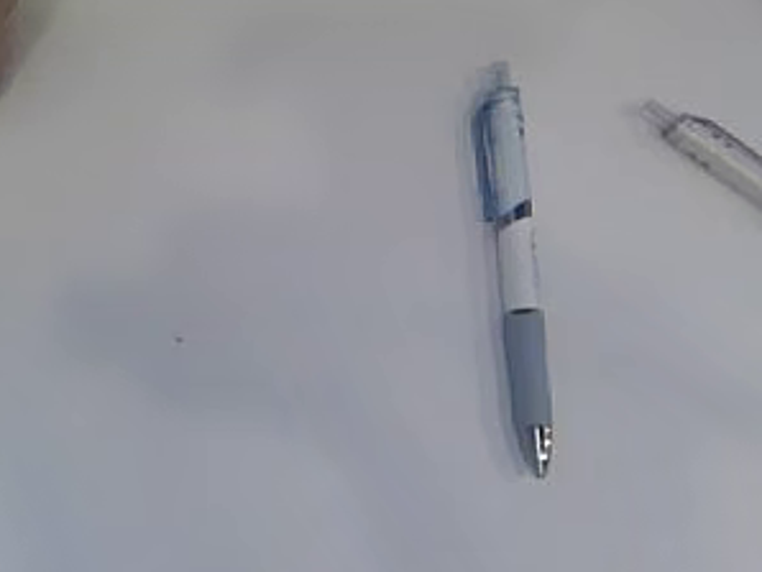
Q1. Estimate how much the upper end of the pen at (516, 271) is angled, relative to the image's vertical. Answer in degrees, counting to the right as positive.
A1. -7

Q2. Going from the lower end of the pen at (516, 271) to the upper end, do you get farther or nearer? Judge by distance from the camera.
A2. farther

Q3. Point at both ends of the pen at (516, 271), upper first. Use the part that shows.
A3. (493, 65) and (540, 476)

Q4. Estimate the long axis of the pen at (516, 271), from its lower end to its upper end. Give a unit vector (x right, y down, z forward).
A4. (-0.08, -0.94, 0.33)

